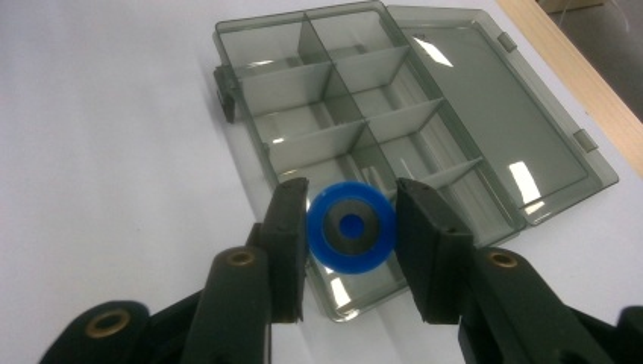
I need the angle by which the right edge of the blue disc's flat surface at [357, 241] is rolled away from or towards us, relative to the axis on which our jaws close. away from us by 1 degree
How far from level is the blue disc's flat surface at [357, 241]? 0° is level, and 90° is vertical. 24 degrees
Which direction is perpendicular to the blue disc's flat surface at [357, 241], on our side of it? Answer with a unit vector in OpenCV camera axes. (0.02, -0.04, -1.00)
